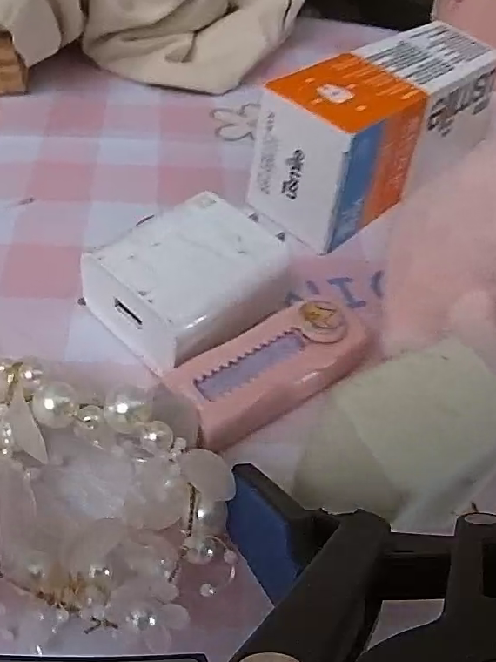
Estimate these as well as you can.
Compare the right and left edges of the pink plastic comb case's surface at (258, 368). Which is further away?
Right.
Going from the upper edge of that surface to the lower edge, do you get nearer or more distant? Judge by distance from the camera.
Nearer.
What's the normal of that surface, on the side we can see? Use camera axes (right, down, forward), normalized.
(0.19, -0.54, -0.82)
